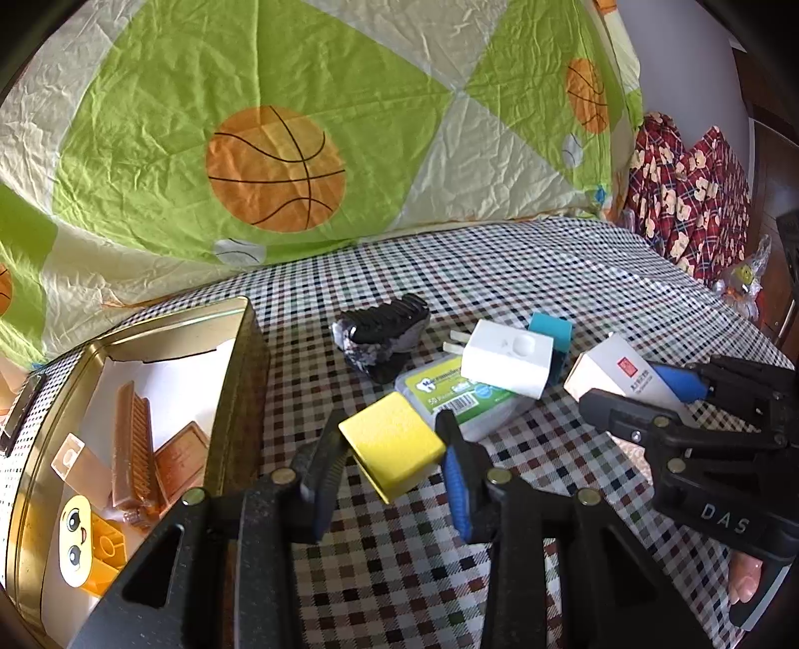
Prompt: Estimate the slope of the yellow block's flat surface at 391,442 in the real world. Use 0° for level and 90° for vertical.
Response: 14°

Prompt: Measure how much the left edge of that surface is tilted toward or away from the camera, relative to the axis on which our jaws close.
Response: away by 2°

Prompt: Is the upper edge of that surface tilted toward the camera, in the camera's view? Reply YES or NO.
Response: NO

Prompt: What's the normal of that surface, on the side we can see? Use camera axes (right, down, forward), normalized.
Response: [0.00, -0.65, -0.76]

